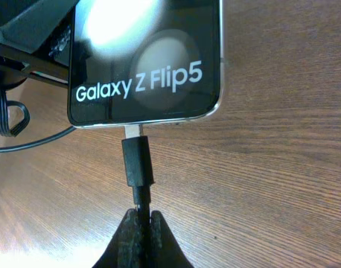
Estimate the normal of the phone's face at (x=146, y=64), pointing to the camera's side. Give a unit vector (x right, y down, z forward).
x=-0.44, y=-0.06, z=-0.90

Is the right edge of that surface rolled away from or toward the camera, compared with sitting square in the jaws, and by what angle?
toward by 31°

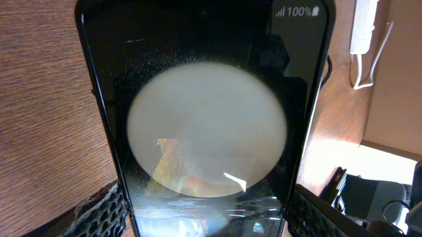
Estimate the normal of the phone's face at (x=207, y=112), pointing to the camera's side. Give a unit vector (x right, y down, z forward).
x=-0.01, y=0.40, z=-0.92

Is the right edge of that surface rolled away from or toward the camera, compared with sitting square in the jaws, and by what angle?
toward by 1°

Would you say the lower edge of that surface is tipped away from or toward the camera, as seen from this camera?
away

